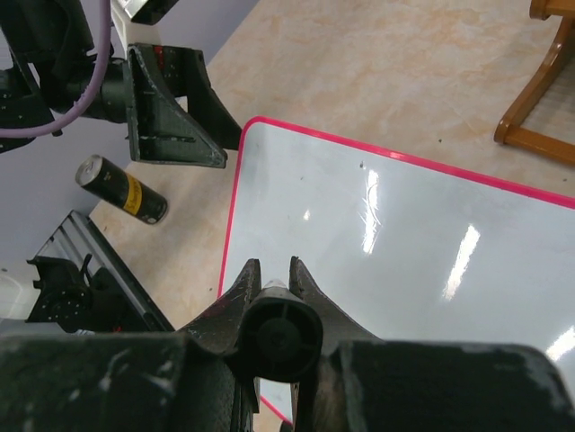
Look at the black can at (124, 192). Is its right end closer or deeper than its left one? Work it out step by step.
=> Ends: right (163, 217); left (80, 165)
Axis, left to right (right, down, forward): x=0.43, y=0.44, z=0.79
Result: deeper
